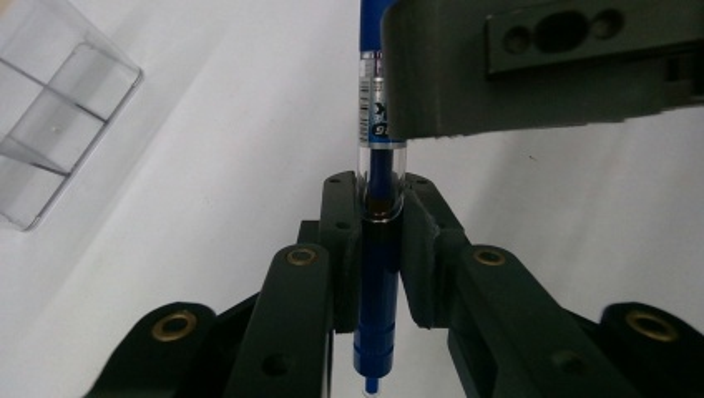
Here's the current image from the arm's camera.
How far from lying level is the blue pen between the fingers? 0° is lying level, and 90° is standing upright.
27 degrees
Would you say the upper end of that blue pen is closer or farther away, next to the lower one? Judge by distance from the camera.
closer
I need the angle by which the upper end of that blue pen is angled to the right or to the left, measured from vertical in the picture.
1 degree to the left
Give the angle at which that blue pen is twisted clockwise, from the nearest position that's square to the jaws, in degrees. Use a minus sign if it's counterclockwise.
-2
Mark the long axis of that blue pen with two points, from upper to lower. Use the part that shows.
(373,0) and (380,395)
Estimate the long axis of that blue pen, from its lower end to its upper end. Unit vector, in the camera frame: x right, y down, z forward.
x=-0.04, y=-0.96, z=-0.26
